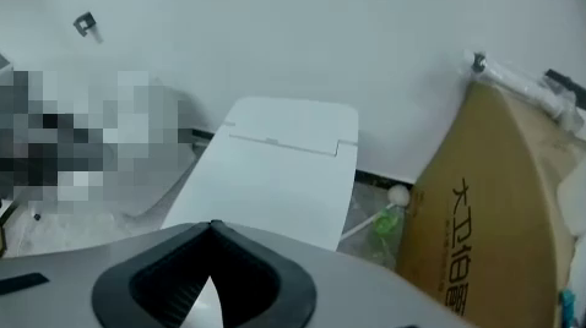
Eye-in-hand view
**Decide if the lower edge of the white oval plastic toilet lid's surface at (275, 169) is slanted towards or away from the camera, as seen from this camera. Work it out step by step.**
Normal (right, down, forward): x=-0.01, y=-0.53, z=-0.85
Result: towards the camera

